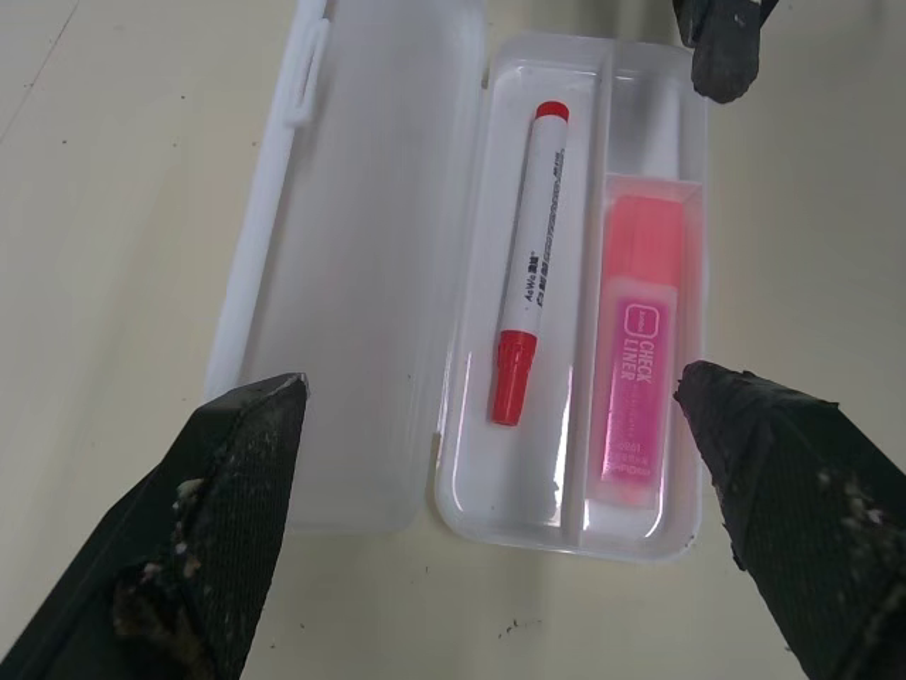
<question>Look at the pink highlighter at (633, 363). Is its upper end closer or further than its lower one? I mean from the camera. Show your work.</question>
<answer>Ends: upper (645, 196); lower (620, 532)
Axis, lower to upper (right, down, forward): (0.14, -0.96, 0.24)
Result: Further</answer>
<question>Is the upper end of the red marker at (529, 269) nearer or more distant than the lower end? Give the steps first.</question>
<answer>Ends: upper (552, 101); lower (507, 425)
Axis, lower to upper (right, down, forward): (0.16, -0.96, 0.24)
Result: More distant</answer>
